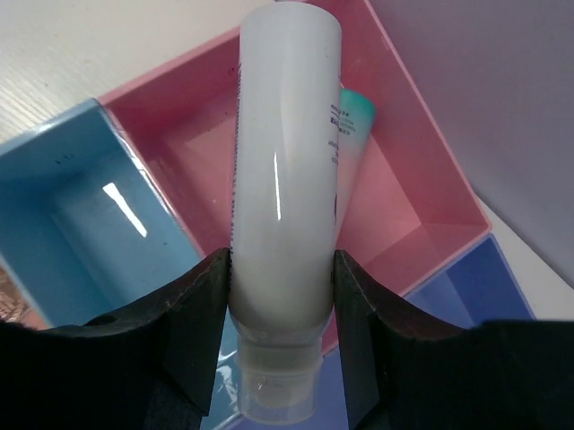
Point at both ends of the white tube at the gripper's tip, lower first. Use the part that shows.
281,423 and 289,2
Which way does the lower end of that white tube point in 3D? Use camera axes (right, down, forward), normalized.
(-0.02, 1.00, 0.01)
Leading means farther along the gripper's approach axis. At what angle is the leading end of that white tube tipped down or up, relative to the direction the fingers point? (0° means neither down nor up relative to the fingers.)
Up by 40 degrees.
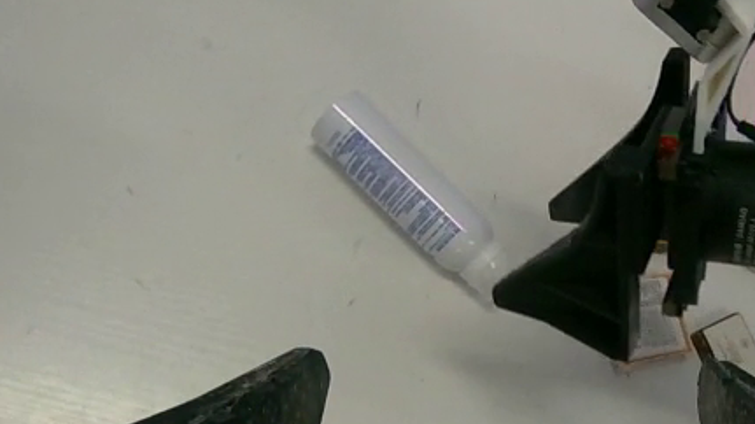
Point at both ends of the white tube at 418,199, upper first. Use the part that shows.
329,107 and 500,286
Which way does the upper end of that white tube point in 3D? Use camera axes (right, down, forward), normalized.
(-0.69, -0.72, 0.09)
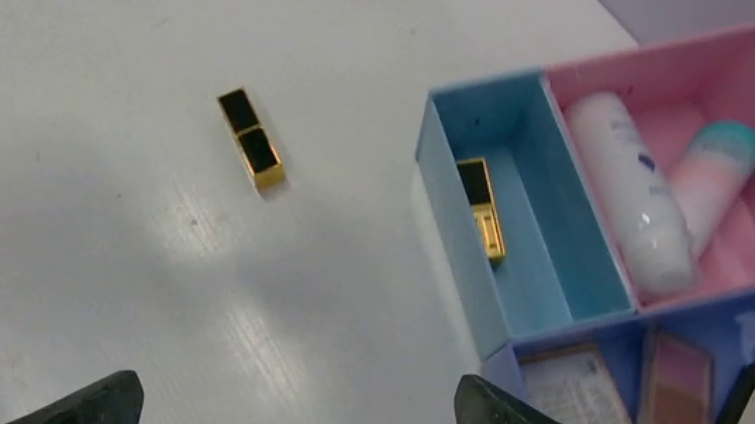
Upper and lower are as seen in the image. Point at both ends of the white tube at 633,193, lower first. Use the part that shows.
676,292 and 589,95
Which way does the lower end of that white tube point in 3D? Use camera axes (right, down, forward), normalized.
(0.08, 0.73, -0.68)
